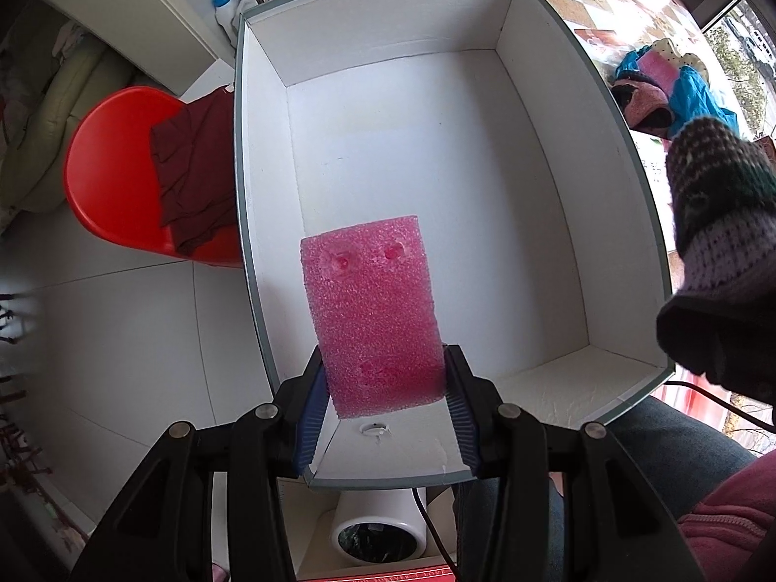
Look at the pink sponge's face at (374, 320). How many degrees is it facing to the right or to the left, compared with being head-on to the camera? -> 1 deg to the right.
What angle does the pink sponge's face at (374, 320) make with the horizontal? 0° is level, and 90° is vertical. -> 7 deg.
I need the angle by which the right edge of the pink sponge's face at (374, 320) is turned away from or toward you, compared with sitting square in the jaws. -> 2 deg away from me.
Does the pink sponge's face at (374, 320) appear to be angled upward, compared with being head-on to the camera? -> Nope.
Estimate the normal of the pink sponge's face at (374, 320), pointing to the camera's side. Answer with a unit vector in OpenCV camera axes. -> (0.06, 0.08, -1.00)
